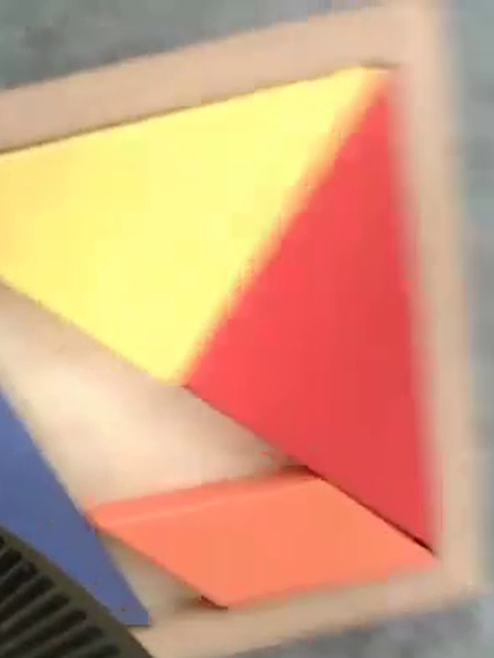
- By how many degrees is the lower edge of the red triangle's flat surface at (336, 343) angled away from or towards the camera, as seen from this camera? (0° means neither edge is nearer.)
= 11 deg away from the camera
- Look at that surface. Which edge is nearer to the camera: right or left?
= the left edge
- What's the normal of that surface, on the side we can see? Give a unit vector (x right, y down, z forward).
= (0.39, 0.15, -0.91)
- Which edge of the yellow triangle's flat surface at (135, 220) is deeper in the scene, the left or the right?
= the right edge
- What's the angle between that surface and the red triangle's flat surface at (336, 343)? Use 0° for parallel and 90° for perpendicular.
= 0 deg
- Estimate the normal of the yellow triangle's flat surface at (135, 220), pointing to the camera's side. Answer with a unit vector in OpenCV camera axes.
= (0.39, 0.15, -0.91)
